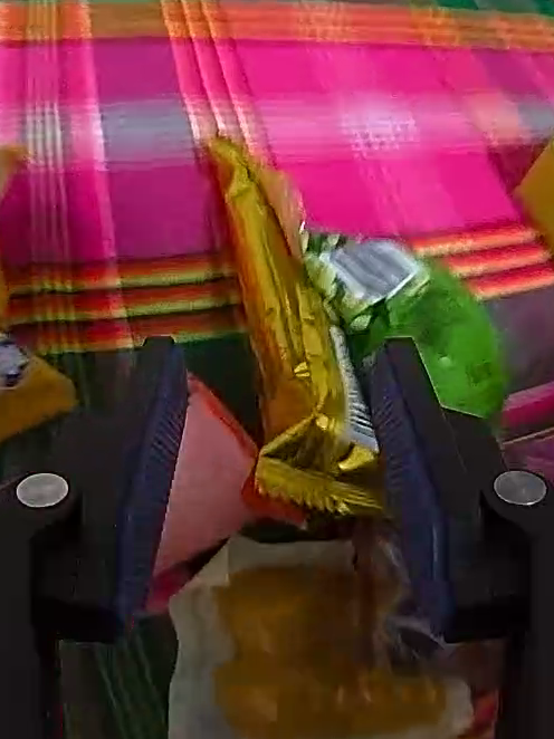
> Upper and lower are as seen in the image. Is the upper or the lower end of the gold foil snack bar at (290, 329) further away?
upper
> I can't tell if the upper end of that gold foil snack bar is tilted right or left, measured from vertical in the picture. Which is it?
left
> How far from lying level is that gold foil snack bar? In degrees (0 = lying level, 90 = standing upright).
10 deg
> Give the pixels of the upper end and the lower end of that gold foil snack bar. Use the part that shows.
(242, 130) and (338, 528)
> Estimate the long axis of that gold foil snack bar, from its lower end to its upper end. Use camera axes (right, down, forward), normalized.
x=-0.17, y=-0.80, z=0.57
